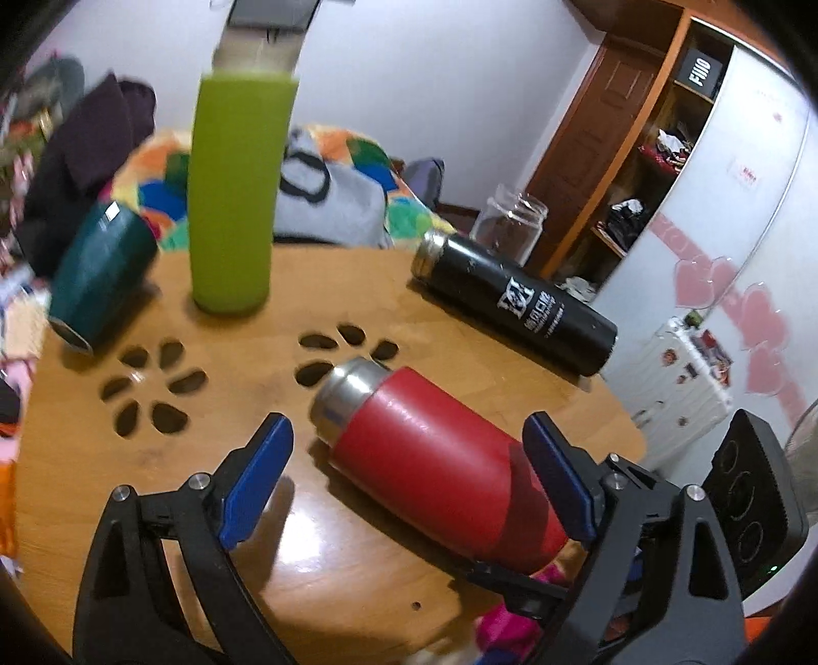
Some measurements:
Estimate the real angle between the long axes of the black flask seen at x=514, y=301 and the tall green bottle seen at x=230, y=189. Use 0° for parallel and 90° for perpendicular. 88°
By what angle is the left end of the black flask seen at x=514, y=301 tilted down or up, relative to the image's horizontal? Up by 31°
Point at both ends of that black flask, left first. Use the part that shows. x=417, y=247 and x=606, y=360
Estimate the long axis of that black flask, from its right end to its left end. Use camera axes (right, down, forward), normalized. x=-0.87, y=-0.49, z=0.09
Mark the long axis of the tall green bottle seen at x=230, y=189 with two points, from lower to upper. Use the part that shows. x=229, y=314 and x=252, y=66
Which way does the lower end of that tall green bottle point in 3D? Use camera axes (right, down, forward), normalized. x=-0.30, y=0.73, z=0.61
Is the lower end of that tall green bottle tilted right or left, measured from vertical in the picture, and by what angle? Left by 5°
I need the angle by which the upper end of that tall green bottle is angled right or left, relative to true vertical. 0°
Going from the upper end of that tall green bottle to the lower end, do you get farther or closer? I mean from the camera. Farther
